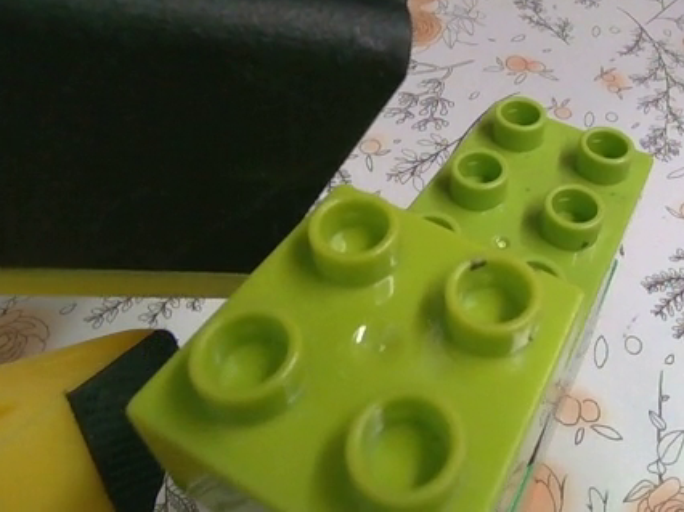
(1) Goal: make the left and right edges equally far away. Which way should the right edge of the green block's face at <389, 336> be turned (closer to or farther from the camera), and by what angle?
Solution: turn it farther from the camera by 2°
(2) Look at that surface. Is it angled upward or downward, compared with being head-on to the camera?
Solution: upward
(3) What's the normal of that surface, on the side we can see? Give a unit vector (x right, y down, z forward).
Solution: x=-0.09, y=-0.48, z=-0.87
